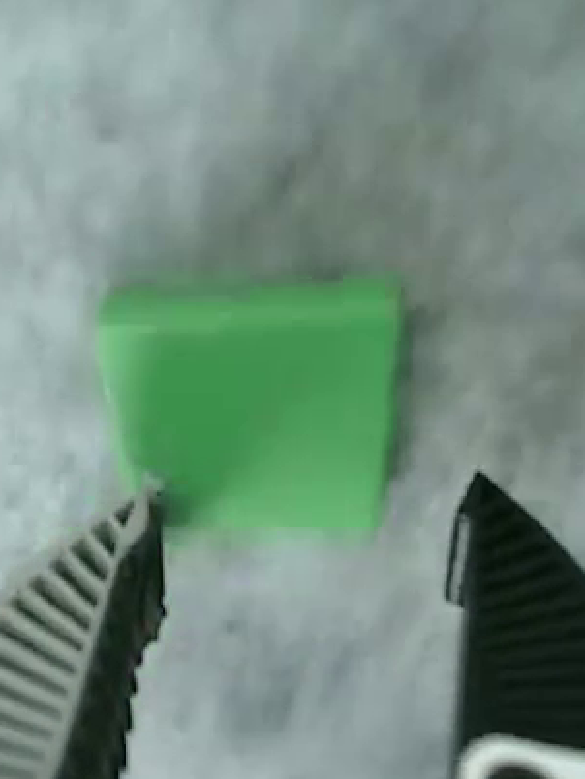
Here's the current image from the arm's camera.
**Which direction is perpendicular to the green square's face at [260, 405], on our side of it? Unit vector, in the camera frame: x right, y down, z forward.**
(0.01, 0.56, -0.83)

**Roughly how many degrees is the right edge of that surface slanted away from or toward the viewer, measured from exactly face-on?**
Toward by 2 degrees.

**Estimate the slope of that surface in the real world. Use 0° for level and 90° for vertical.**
4 degrees.

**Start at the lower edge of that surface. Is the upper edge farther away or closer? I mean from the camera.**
Closer.

